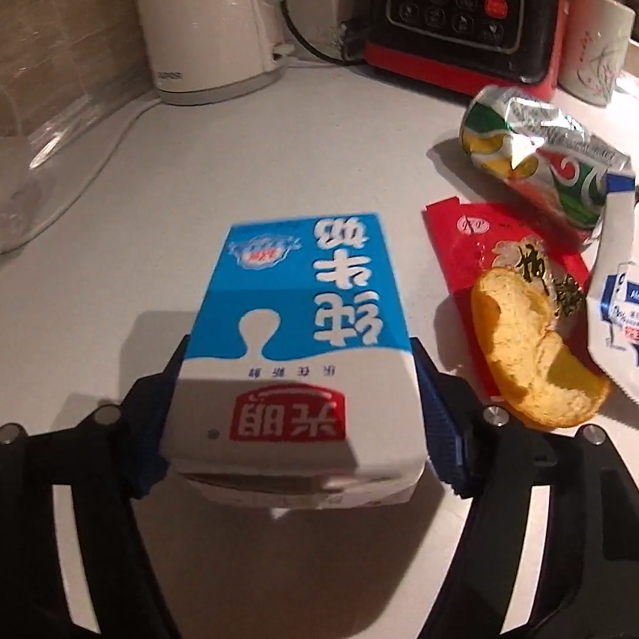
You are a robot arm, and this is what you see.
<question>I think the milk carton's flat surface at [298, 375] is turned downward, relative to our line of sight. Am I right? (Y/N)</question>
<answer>N</answer>
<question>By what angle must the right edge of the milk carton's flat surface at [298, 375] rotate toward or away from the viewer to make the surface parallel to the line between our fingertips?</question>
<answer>Turn it 6 deg away from the viewer.</answer>
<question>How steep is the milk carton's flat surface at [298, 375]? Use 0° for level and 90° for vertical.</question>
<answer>12 deg.</answer>
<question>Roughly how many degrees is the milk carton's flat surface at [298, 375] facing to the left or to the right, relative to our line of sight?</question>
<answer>6 deg left.</answer>
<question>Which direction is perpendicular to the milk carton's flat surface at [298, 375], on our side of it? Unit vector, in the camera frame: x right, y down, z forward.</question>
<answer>(-0.05, -0.67, -0.74)</answer>
